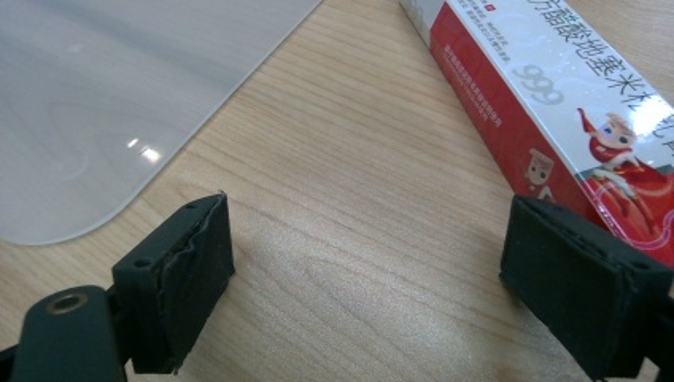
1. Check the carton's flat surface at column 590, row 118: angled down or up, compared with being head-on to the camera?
Up.
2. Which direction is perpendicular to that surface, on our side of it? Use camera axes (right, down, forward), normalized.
[-0.05, -0.48, -0.87]
